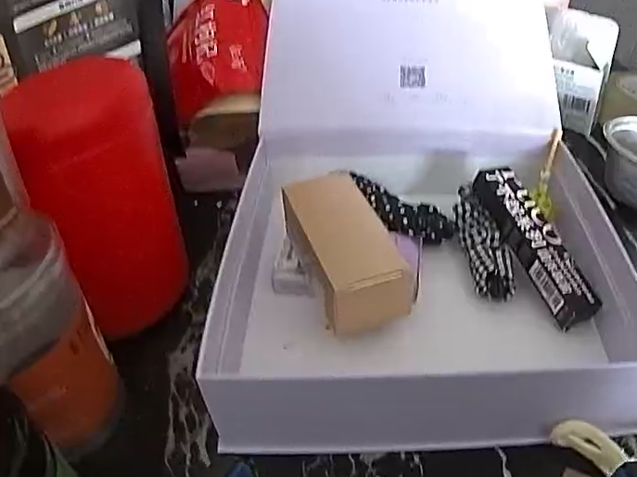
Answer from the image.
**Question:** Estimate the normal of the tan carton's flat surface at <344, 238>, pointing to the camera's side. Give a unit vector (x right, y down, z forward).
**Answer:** (-0.06, -0.76, -0.64)

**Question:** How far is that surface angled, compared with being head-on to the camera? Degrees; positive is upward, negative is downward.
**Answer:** 50

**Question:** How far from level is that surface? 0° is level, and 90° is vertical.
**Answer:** 2°

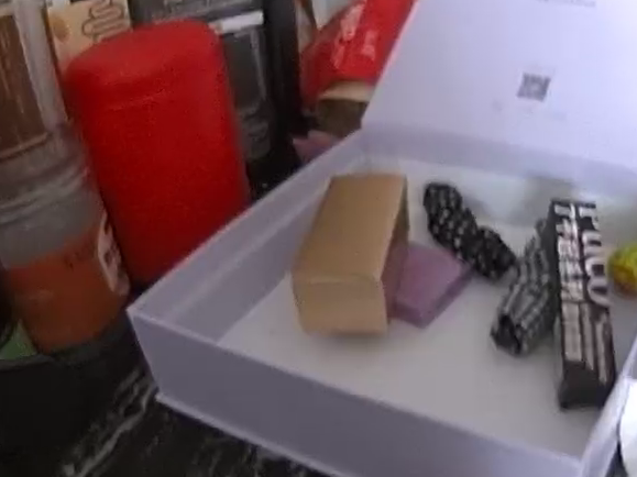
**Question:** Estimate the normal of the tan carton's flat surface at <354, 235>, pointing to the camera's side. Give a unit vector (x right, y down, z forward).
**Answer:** (-0.15, -0.83, -0.54)

